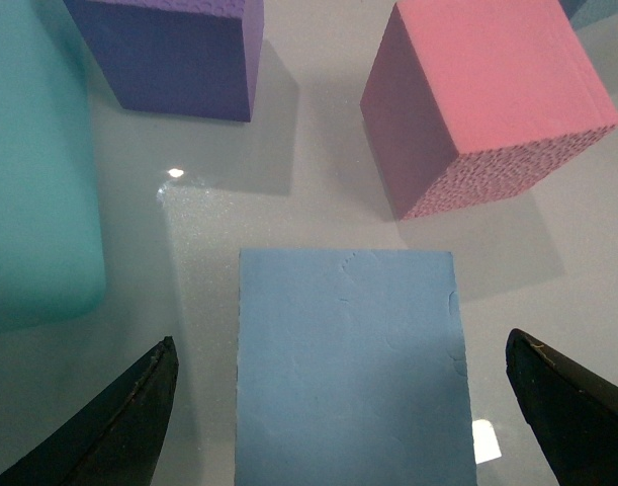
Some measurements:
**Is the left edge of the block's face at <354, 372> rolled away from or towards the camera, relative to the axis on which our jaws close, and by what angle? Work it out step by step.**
Normal (right, down, forward): x=0.10, y=-0.31, z=-0.94
Line between the fingertips: x=1.00, y=0.02, z=0.05
Result: Towards the camera by 2 deg

